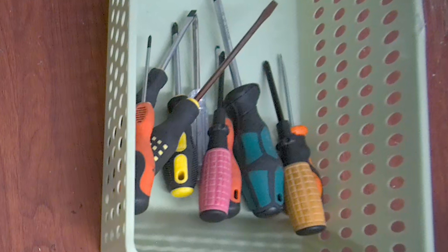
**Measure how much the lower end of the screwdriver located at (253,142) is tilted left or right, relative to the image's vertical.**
right by 14 degrees

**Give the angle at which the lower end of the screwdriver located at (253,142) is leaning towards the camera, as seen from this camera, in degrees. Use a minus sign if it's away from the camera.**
19

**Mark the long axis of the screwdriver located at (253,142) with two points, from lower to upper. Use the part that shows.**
(271,216) and (234,64)

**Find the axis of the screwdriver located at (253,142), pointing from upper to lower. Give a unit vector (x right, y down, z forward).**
(0.27, 0.89, -0.38)

